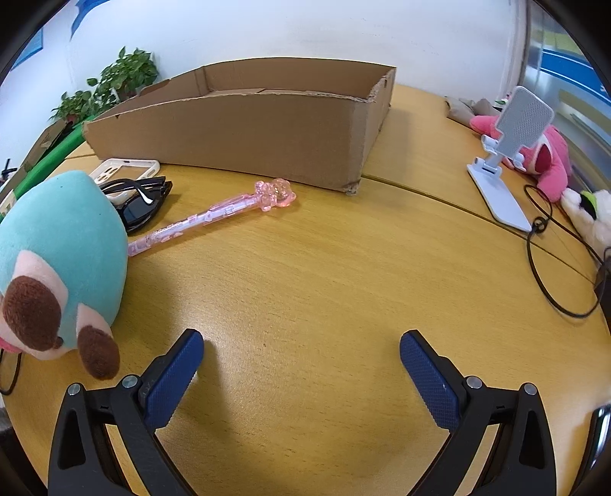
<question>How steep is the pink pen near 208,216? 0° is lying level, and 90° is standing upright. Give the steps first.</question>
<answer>Ends: right 293,187; left 126,252
Axis, left to right (right, down, forward): (0.91, -0.33, 0.23)
Up: (0.02, -0.62, -0.78)
Result: 3 degrees</answer>
